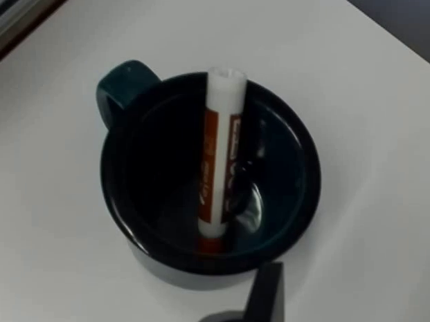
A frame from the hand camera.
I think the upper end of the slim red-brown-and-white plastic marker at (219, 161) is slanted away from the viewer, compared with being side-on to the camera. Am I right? No.
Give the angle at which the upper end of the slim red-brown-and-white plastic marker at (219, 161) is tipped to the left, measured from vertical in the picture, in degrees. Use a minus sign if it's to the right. -6
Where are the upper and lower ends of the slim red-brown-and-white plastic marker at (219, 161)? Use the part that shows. (228, 68) and (210, 251)
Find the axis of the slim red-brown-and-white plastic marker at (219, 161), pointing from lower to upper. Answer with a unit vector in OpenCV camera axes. [0.09, -0.86, -0.50]
